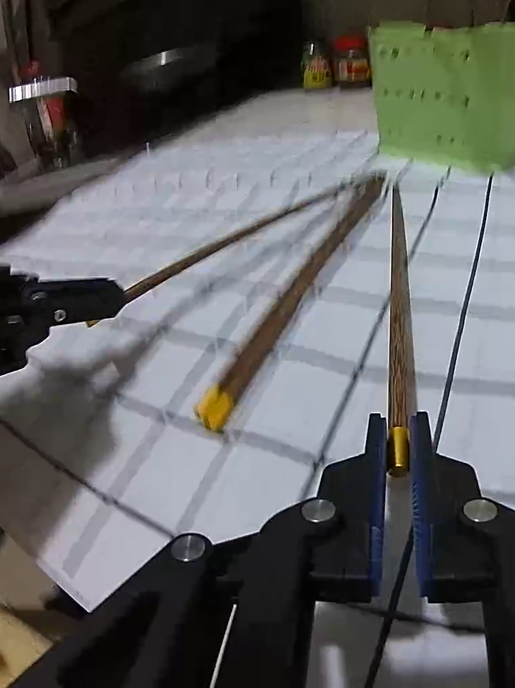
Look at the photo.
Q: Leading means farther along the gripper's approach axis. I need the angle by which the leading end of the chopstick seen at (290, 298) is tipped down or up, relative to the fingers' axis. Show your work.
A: Ends: upper (384, 175); lower (205, 427)
Axis, lower to upper (right, down, forward): (0.47, -0.68, 0.56)
Fingers: (0.31, -0.30, 0.90)
Result: 27° up.
